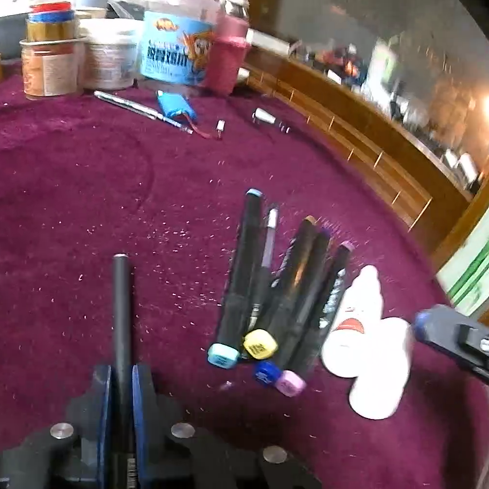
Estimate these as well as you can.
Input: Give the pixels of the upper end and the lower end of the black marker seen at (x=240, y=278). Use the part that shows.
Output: (x=255, y=189) and (x=218, y=367)
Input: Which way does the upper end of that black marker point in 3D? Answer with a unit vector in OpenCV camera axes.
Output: (0.12, -0.60, 0.79)
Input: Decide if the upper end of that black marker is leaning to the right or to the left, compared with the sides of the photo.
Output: Right.
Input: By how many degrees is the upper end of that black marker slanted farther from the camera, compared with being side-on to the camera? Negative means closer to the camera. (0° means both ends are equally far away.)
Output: 51
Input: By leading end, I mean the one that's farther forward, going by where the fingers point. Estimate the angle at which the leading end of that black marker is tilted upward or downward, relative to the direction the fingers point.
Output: 37 degrees up.
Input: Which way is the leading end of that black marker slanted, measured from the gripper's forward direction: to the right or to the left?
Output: Right.
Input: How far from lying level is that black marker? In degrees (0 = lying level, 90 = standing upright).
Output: 2 degrees.
